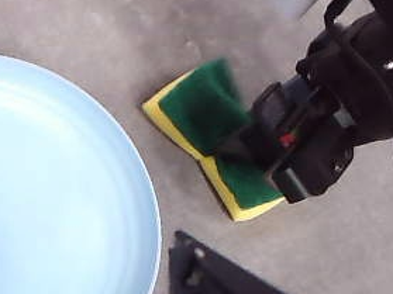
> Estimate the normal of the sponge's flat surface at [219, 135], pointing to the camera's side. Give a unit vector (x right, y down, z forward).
x=-0.26, y=0.04, z=-0.96
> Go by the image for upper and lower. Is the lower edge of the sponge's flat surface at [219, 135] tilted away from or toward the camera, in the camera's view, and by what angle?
1 degree away
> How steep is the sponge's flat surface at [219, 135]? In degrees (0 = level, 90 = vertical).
53 degrees
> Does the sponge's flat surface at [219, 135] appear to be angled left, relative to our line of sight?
Yep
